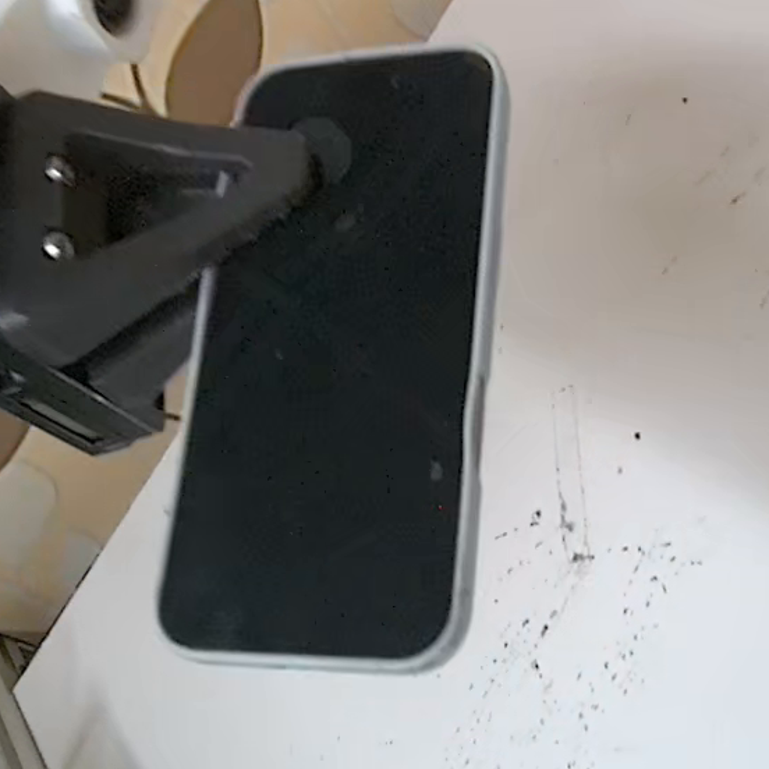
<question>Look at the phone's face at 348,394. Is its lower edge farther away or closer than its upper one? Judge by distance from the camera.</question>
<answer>Closer.</answer>
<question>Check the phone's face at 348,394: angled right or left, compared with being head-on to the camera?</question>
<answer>Left.</answer>
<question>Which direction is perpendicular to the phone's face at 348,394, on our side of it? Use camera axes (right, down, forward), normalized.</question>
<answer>x=-0.34, y=-0.37, z=-0.87</answer>
